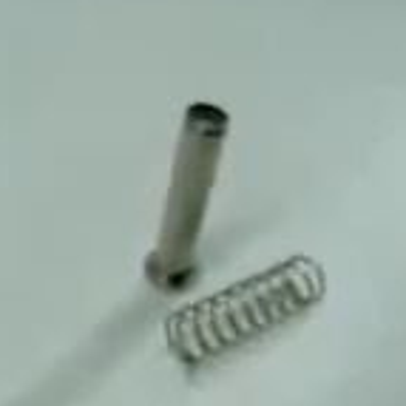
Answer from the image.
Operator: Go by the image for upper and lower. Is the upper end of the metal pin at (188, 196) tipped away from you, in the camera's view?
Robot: No.
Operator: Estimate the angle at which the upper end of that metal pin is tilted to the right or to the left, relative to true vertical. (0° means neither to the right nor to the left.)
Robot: 0°.
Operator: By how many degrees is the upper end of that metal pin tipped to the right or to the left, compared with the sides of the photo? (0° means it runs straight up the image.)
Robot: To the right by 13°.
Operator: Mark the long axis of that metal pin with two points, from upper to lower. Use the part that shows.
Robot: (209, 104) and (167, 289)
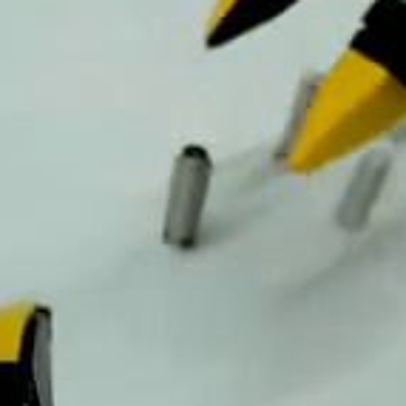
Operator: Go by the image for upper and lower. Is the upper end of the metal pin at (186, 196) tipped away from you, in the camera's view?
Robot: No.
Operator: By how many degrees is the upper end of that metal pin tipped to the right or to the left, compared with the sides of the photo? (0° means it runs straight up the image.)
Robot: To the right by 12°.
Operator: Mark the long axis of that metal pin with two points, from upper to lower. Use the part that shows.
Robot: (197, 146) and (176, 247)
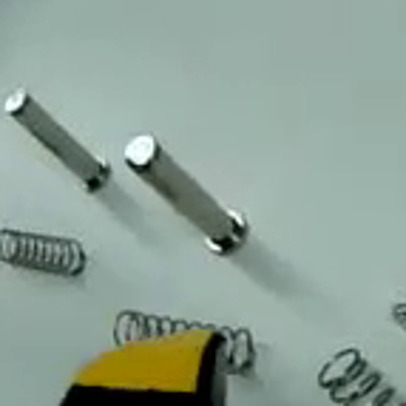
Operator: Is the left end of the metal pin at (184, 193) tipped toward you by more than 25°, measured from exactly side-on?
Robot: Yes.
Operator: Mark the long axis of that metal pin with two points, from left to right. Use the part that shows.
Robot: (130, 142) and (239, 243)
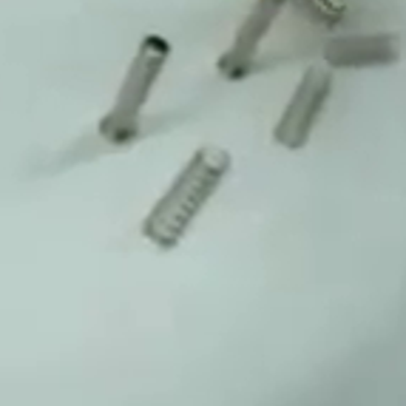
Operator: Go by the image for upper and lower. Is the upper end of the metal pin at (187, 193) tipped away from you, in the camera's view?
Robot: Yes.
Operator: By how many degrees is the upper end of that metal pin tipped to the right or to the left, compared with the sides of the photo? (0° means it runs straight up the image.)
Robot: To the right by 36°.
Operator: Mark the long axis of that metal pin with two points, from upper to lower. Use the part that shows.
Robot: (220, 148) and (153, 238)
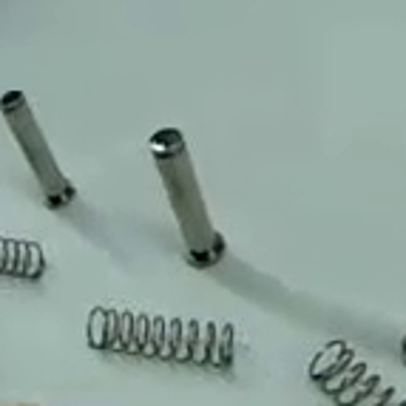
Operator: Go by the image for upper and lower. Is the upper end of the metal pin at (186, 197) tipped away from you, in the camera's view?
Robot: No.
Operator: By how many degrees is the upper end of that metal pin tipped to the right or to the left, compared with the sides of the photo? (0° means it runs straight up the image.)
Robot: To the left by 20°.
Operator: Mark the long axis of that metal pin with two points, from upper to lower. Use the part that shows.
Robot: (162, 129) and (210, 264)
